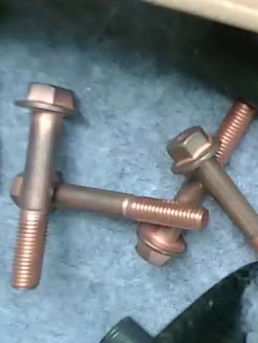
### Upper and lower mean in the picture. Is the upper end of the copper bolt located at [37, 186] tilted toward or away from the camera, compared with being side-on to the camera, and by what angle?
8 degrees toward the camera.

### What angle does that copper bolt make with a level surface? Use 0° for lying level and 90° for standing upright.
16 degrees.

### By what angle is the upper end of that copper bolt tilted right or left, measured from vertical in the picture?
7 degrees right.

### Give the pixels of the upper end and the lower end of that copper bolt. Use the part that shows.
[51, 85] and [25, 288]

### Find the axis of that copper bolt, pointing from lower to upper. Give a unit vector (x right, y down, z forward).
x=0.14, y=-0.99, z=-0.08

